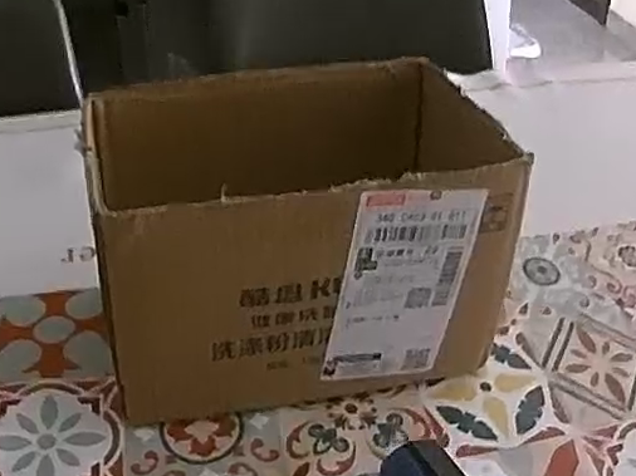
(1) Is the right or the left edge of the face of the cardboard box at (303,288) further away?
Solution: The right edge
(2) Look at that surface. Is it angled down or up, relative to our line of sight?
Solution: Down
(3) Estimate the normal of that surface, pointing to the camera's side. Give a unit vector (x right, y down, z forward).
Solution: [0.26, 0.57, -0.78]
